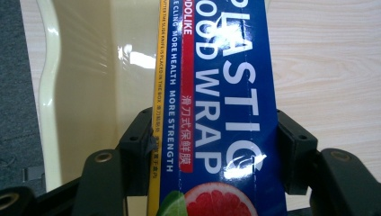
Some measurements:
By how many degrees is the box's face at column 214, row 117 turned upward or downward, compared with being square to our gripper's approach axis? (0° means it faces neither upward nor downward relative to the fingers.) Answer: Upward by 34 degrees
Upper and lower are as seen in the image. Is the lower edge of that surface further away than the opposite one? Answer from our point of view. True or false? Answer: False
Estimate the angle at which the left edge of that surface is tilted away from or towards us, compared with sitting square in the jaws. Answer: Towards us by 3 degrees
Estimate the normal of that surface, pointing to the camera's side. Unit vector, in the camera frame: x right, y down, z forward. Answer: [0.06, -0.28, -0.96]
